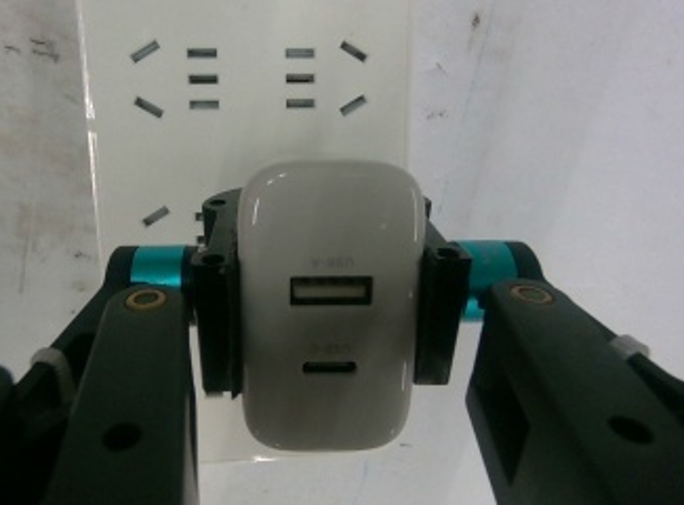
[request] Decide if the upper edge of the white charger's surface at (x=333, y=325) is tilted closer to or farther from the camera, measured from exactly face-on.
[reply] Closer.
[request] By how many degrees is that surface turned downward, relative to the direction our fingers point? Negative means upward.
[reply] -5
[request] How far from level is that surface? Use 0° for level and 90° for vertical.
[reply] 6°.
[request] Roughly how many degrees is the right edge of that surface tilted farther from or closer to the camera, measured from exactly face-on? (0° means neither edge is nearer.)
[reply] Farther by 7°.
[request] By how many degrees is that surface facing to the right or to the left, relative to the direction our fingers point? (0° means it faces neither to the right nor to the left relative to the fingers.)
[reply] Left by 1°.
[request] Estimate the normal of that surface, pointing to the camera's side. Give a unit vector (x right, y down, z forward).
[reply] (0.14, 0.23, -0.96)
